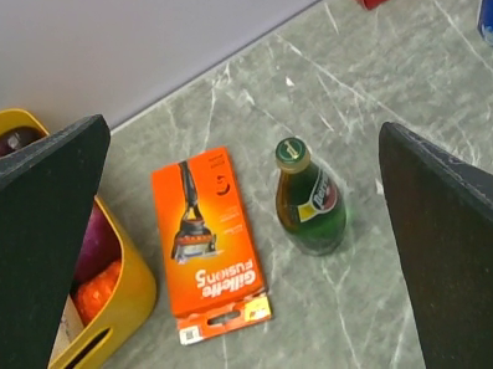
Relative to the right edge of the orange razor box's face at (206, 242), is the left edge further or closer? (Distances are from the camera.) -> Further
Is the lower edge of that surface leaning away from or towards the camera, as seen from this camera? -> Towards
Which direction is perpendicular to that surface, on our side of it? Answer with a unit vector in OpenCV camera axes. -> x=-0.23, y=-0.41, z=-0.88
